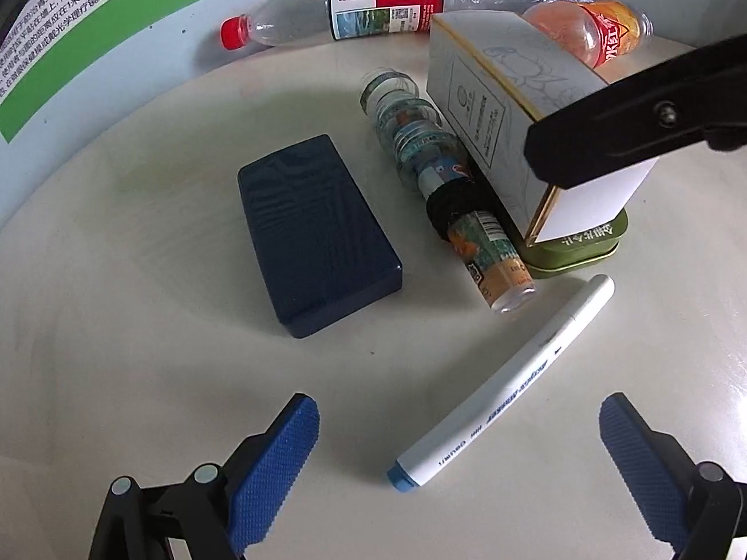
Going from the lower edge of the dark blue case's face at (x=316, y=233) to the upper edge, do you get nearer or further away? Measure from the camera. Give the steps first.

Normal (right, down, forward): x=-0.09, y=-0.44, z=-0.89
Result: further away

